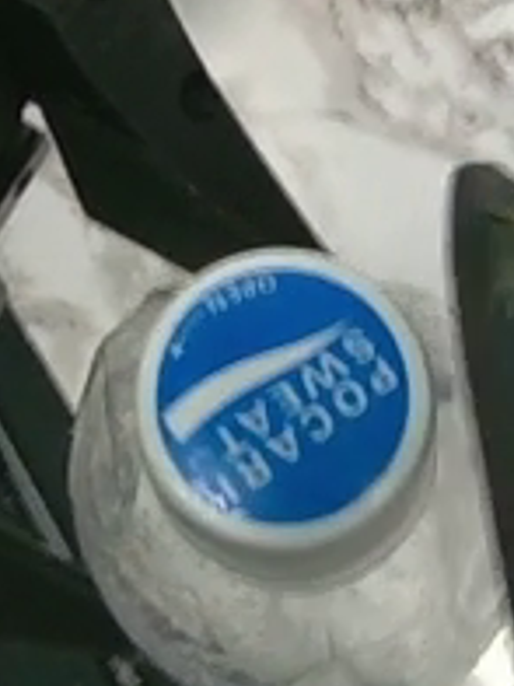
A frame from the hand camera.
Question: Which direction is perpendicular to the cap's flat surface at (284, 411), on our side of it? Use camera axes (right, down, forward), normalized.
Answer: [-0.08, -0.18, -0.98]

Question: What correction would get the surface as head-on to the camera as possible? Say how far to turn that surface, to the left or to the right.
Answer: Turn it right by 3°

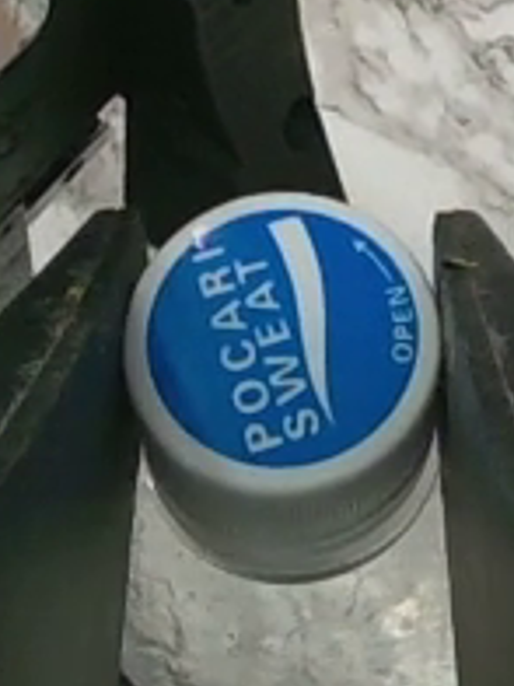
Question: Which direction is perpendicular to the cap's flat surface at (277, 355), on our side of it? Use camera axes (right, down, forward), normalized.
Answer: [-0.05, -0.34, -0.94]

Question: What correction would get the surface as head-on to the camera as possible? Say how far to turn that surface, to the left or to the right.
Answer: Turn it right by 2°

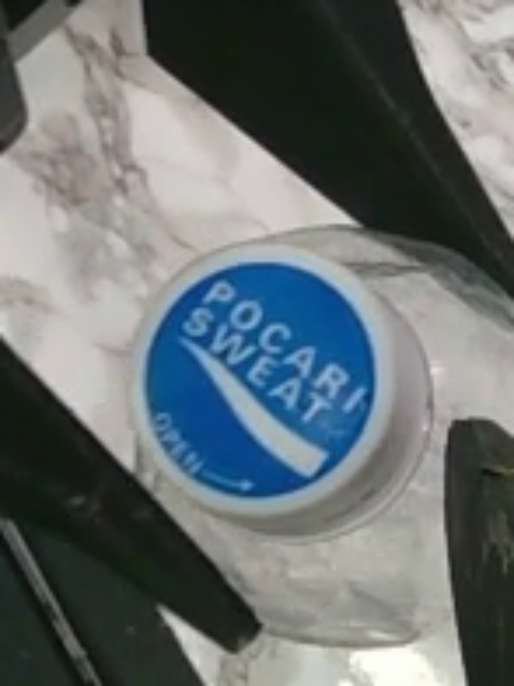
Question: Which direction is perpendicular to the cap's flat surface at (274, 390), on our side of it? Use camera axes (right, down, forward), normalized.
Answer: [-0.20, -0.17, -0.97]

